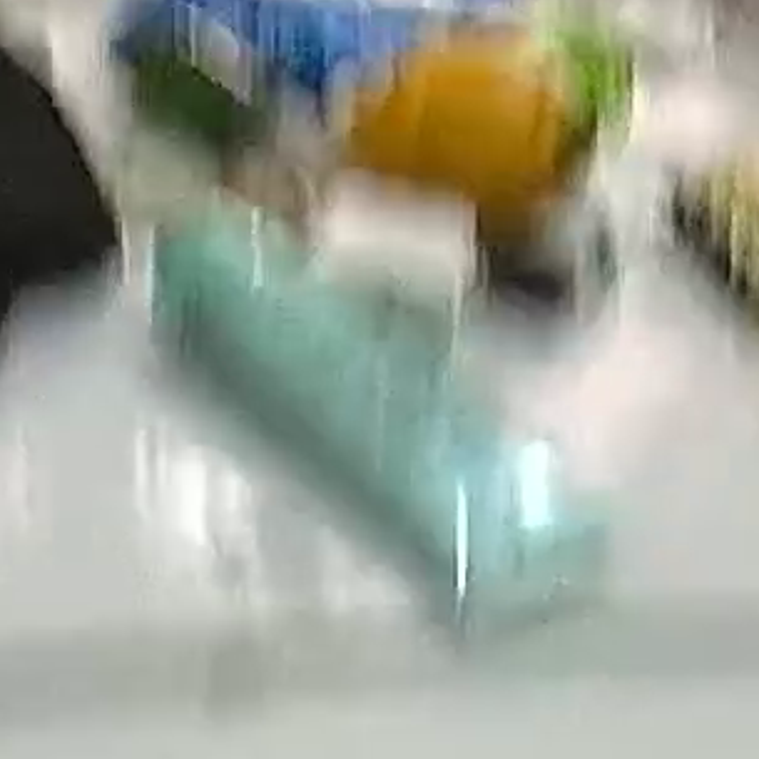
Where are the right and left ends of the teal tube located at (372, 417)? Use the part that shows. (579, 602) and (157, 243)
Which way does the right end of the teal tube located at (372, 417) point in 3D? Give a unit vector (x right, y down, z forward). (0.65, 0.57, -0.50)
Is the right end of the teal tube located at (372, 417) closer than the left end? Yes.
